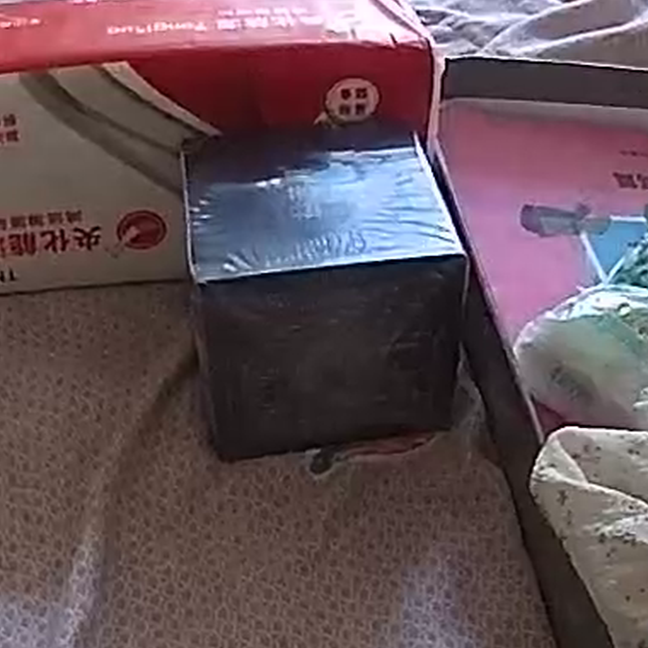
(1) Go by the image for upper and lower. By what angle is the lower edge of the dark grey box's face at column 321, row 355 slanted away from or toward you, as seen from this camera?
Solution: Away by 41°.
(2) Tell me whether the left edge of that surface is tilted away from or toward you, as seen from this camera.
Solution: Toward.
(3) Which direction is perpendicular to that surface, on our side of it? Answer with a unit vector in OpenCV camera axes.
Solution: (0.17, 0.63, -0.76)
